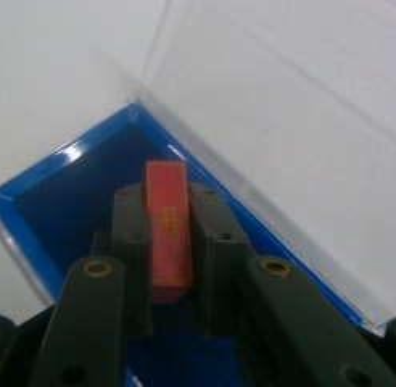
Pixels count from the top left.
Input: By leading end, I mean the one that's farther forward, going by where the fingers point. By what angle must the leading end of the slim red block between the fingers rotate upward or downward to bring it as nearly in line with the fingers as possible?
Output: Turn it 46° down.
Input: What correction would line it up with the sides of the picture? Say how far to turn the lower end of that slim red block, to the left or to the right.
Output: Turn it 4° left.
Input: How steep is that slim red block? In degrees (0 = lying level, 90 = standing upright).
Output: 1°.
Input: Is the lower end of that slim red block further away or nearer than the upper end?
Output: Nearer.
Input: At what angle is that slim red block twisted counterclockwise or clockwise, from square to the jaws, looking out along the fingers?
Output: 2° CCW.
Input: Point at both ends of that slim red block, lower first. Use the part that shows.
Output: [175, 302] and [164, 159]
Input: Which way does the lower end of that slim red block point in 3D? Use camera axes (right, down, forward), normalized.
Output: [0.10, 0.90, -0.42]
